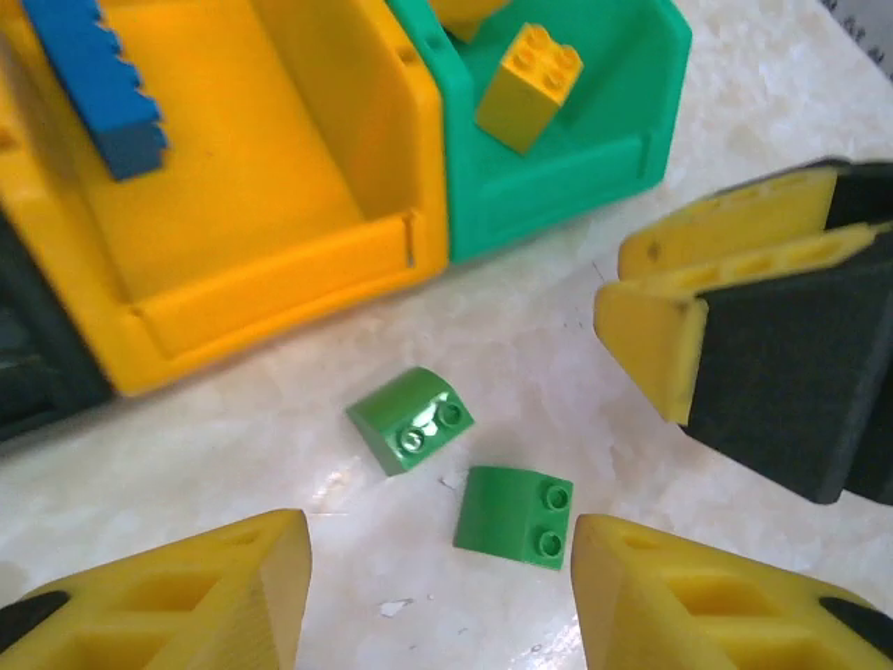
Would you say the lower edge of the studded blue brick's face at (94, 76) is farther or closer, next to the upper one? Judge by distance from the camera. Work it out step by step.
Normal (right, down, forward): (0.33, -0.31, -0.89)
Result: closer

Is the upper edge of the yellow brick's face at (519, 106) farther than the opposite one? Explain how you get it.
Normal (right, down, forward): (-0.40, 0.81, -0.42)
Result: no

